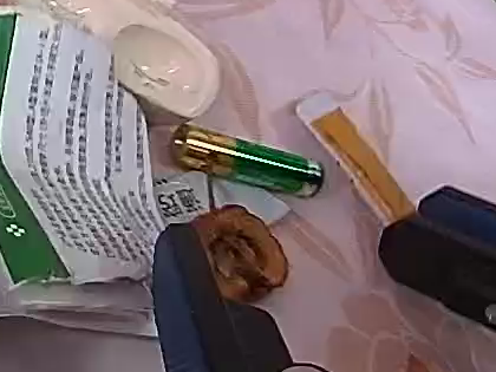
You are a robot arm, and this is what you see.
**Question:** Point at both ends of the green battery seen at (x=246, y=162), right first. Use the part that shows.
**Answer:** (x=323, y=183) and (x=170, y=141)

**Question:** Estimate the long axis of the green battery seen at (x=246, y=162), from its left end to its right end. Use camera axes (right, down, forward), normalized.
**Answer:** [0.87, 0.23, 0.43]

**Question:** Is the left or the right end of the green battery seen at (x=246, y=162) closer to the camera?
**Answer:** Left

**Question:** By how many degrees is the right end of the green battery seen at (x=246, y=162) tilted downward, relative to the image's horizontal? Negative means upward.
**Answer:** 15

